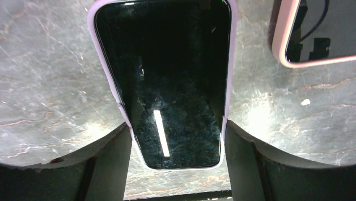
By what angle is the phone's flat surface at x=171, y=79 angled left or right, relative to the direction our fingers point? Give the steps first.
Normal (right, down, forward): (0.03, 0.59, -0.80)
Fingers: (0.01, -0.77, 0.64)
Result: right by 2°
